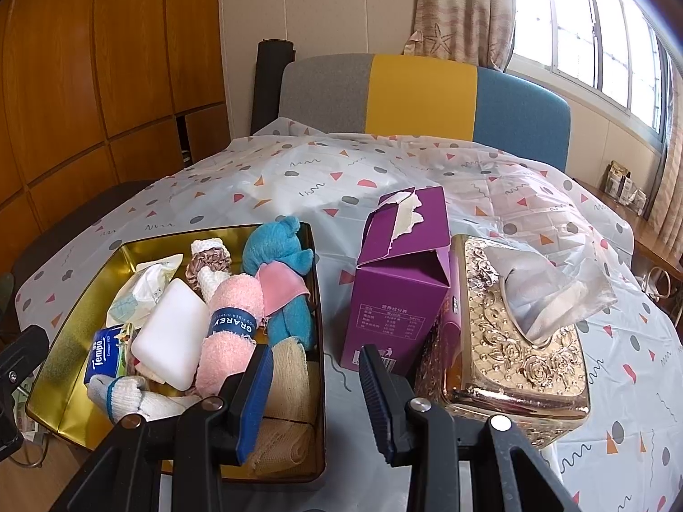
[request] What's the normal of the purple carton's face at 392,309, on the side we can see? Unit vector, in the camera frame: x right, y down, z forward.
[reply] [-0.21, 0.56, -0.80]
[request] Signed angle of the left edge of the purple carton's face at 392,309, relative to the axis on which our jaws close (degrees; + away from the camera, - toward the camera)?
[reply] 17
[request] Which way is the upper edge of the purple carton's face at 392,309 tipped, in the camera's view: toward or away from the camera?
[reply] Toward
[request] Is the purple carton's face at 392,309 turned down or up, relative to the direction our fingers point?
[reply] Down
